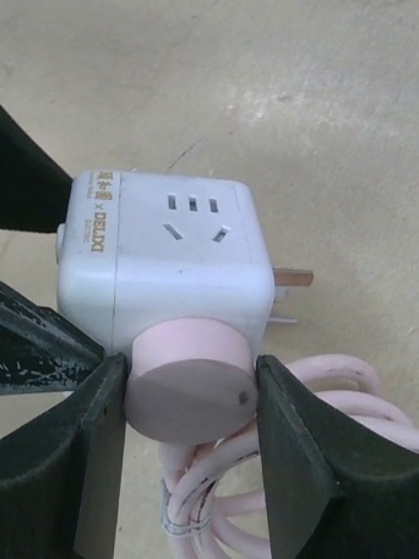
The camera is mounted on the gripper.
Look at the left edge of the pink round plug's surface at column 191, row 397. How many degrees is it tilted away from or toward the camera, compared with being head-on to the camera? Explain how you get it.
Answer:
Normal (right, down, forward): (0.06, 0.53, -0.85)
Result: 2 degrees toward the camera
